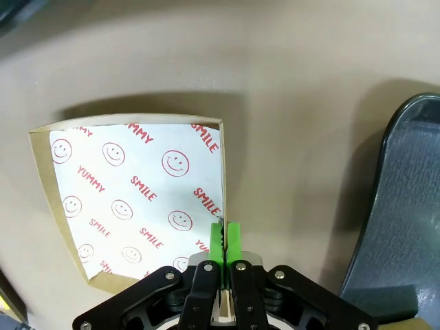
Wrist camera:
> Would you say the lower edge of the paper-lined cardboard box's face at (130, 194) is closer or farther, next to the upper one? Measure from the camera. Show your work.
Normal (right, down, forward): [-0.12, 0.39, -0.92]
Result: Farther.
